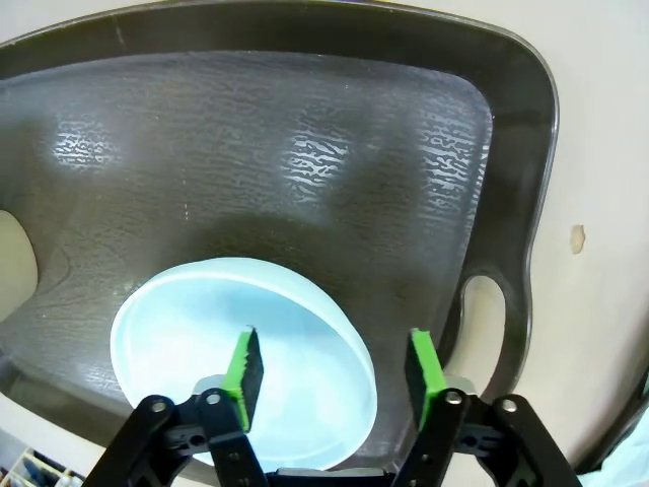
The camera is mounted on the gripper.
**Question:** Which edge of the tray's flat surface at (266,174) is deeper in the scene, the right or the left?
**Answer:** Left.

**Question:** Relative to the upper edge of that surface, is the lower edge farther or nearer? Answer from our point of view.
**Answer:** Farther.

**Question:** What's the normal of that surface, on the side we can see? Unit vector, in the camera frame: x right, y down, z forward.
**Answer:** x=-0.10, y=0.36, z=-0.93

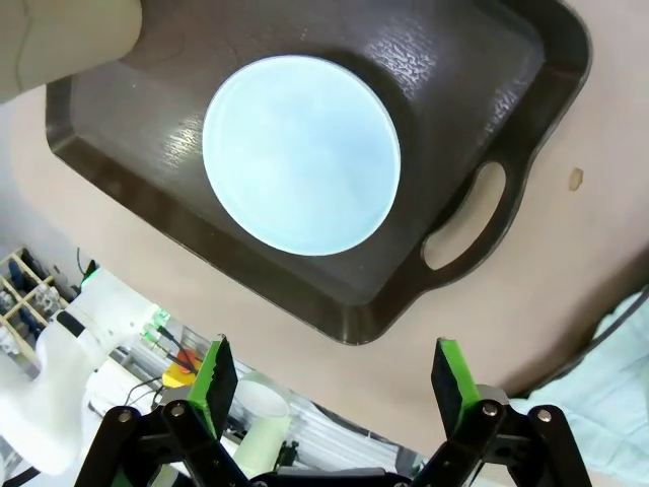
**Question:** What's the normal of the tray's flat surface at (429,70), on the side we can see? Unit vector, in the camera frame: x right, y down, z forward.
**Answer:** x=-0.32, y=0.50, z=-0.80

